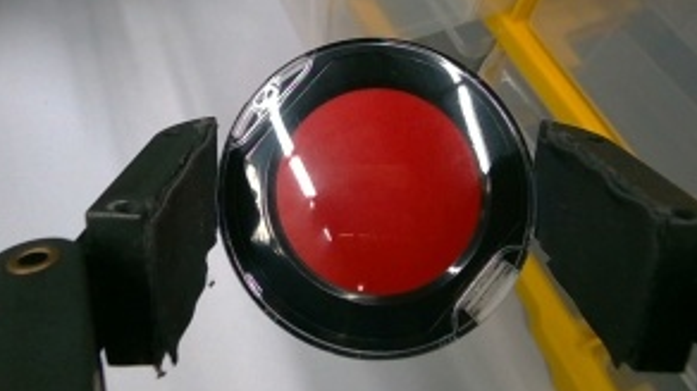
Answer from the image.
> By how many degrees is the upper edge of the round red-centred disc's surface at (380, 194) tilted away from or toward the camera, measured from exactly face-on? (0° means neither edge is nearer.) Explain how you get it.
Normal (right, down, forward): [0.04, -0.08, -1.00]
Result: Away by 5 degrees
